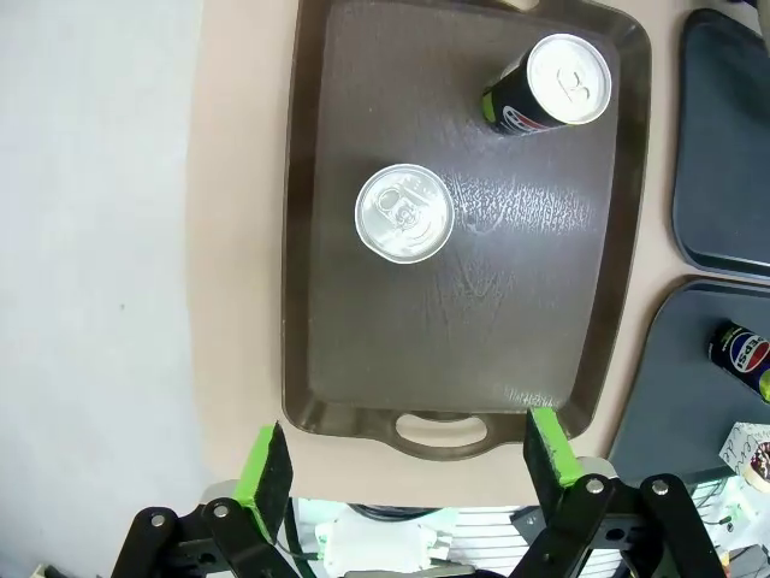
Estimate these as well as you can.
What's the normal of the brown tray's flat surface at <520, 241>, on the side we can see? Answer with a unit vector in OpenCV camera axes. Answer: (0.00, 0.28, -0.96)
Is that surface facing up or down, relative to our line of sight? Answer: down
